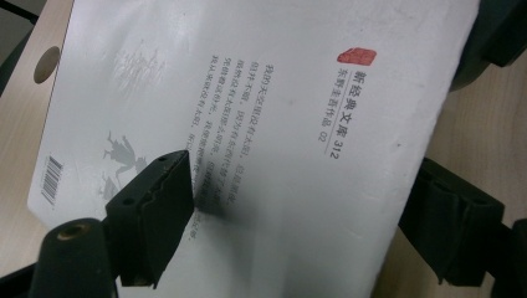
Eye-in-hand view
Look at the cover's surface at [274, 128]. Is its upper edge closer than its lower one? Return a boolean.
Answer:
false
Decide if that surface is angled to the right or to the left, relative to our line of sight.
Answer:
left
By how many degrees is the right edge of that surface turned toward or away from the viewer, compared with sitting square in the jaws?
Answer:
toward by 29°
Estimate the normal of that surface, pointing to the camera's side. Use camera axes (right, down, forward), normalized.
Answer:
(-0.49, -0.10, -0.87)
